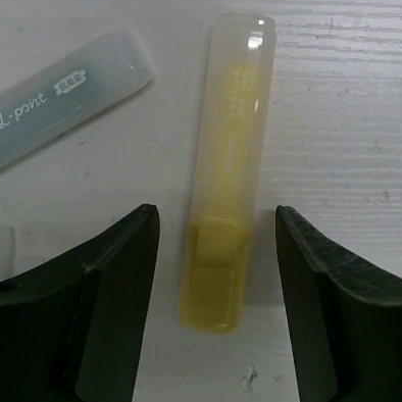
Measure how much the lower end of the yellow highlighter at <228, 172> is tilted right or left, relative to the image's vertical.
left by 8 degrees

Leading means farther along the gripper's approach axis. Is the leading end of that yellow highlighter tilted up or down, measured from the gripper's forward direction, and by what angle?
up by 38 degrees

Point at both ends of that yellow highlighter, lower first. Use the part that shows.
<206, 332> and <250, 13>

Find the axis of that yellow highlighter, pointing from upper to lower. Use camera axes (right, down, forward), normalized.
[-0.13, 0.99, 0.07]

